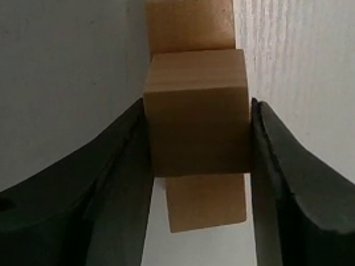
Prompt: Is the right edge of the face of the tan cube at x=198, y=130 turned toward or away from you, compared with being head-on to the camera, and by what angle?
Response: 3 degrees toward

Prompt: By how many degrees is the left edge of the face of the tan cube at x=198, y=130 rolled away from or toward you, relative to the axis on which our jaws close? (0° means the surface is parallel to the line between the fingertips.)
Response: 1 degree toward

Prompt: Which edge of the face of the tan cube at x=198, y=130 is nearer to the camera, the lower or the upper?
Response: upper

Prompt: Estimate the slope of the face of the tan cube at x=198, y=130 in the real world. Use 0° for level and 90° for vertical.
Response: 10 degrees

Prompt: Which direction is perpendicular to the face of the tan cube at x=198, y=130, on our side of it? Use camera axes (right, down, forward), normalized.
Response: x=-0.07, y=0.50, z=-0.86

